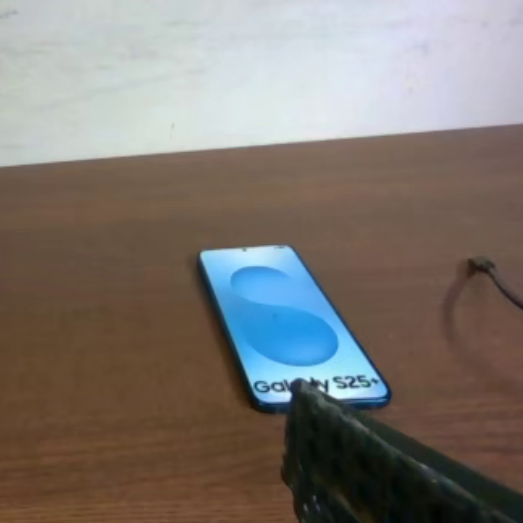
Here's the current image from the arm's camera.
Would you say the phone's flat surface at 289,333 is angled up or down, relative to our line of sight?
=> Up
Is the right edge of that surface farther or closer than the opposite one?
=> Farther
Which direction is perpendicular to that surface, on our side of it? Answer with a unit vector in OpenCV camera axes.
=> [0.09, -0.83, -0.55]
